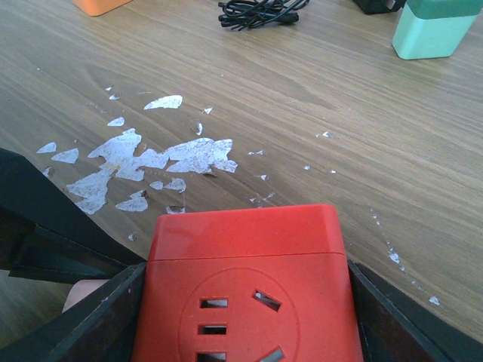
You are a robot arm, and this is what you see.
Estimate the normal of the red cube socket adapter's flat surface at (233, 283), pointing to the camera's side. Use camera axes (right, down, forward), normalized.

(-0.16, -0.49, -0.86)

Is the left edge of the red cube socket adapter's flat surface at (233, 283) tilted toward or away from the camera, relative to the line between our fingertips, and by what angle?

Away from the camera by 8°.

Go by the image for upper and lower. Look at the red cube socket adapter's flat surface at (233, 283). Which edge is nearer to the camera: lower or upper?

The lower edge.

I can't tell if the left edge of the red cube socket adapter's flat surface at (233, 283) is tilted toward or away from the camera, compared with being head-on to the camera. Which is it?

Away from the camera.

